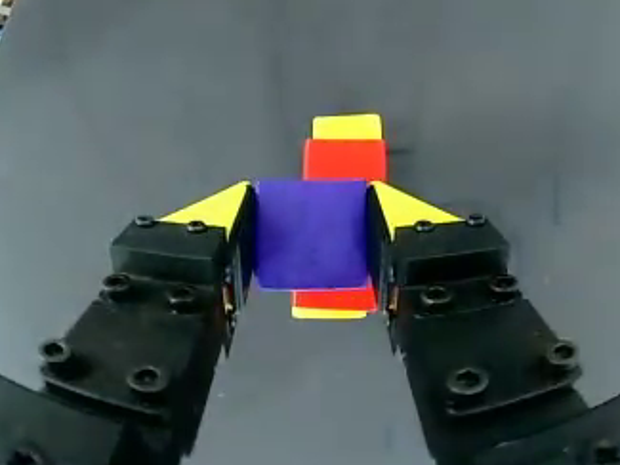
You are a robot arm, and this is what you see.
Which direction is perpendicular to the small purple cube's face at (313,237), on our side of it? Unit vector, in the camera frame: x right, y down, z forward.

[-0.03, 0.09, -1.00]

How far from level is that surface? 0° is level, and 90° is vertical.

6°

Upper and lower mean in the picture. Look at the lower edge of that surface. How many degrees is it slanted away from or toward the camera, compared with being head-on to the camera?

6° away

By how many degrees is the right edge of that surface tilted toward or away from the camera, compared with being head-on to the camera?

1° toward

